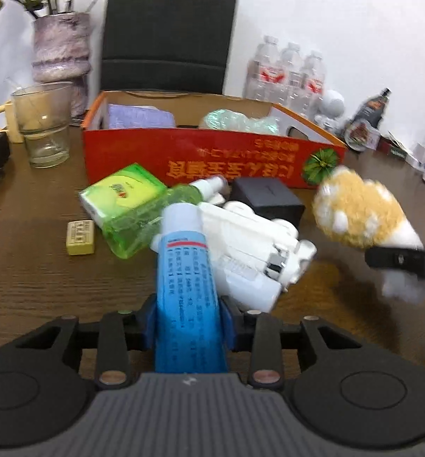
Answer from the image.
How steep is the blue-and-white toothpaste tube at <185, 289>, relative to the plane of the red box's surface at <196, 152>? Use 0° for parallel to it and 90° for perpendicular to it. 84°
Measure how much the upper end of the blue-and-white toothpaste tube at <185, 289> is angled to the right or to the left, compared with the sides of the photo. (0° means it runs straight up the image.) to the left by 6°
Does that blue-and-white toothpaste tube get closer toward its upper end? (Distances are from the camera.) no
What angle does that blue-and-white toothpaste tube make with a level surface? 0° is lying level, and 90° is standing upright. 6°
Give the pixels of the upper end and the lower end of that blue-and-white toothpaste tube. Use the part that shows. <177, 203> and <194, 375>
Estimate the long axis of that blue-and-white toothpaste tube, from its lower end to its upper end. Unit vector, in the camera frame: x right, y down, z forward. (-0.15, -0.71, 0.69)
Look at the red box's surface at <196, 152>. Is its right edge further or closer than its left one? further
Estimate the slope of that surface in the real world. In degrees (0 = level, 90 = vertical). 87°
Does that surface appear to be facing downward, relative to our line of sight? yes
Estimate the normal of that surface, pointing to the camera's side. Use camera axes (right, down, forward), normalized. (0.25, 0.68, -0.69)
